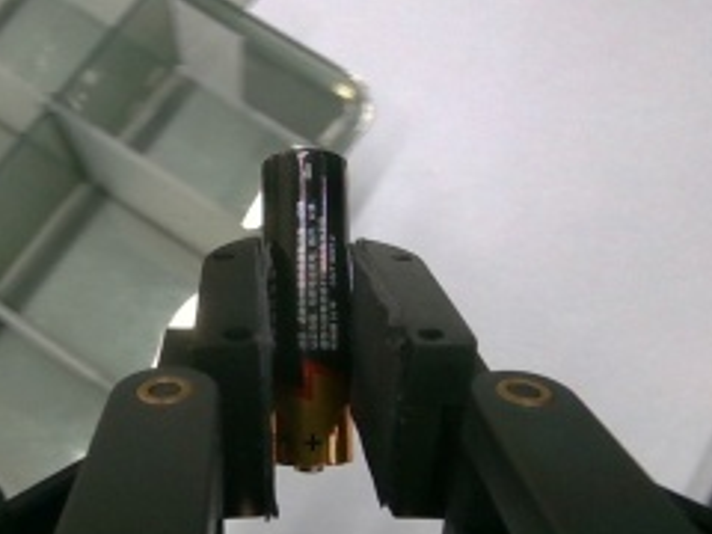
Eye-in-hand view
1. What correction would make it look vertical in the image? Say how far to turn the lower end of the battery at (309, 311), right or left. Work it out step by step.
Ends: lower (315, 470); upper (302, 149)
Result: turn it left by 2 degrees
